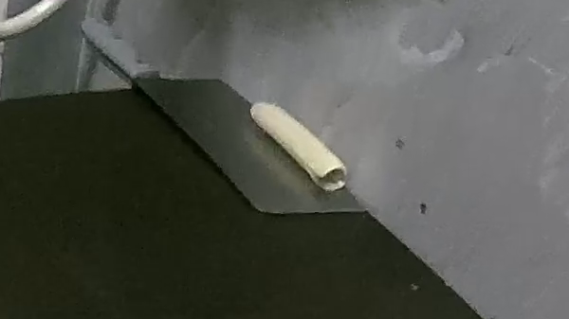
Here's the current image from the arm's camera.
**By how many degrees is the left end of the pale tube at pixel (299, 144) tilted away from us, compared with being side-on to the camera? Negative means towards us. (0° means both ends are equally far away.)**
38

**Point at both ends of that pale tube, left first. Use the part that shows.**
(253, 102) and (344, 187)

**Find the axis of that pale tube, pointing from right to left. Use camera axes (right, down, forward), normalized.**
x=-0.56, y=-0.56, z=0.61

